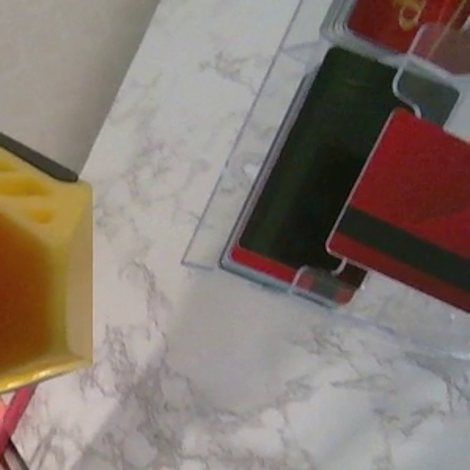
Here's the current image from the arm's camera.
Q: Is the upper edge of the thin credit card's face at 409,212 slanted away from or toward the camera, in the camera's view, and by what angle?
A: 0°
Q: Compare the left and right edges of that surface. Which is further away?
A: right
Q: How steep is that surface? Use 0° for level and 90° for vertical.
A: 78°
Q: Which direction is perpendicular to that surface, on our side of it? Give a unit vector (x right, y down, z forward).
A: x=0.44, y=0.00, z=-0.90
